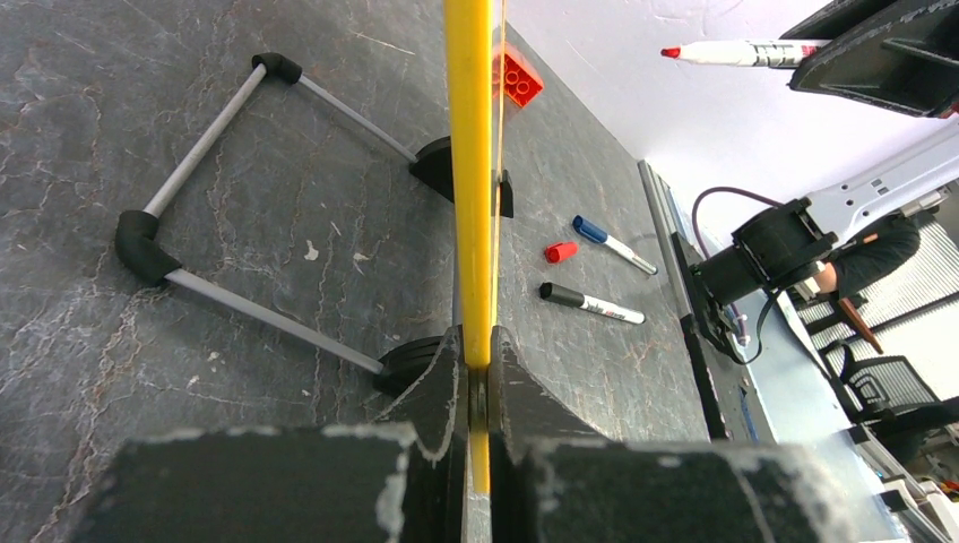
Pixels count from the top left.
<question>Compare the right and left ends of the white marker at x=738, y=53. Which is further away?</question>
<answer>the right end</answer>
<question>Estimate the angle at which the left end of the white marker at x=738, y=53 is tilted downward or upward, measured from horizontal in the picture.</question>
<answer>0 degrees</answer>
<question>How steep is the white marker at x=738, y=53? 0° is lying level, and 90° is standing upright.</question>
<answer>34 degrees</answer>
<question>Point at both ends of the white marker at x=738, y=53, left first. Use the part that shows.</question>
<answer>x=660, y=53 and x=825, y=53</answer>
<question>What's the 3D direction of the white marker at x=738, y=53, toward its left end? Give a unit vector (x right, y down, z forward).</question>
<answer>x=-0.95, y=0.14, z=-0.28</answer>
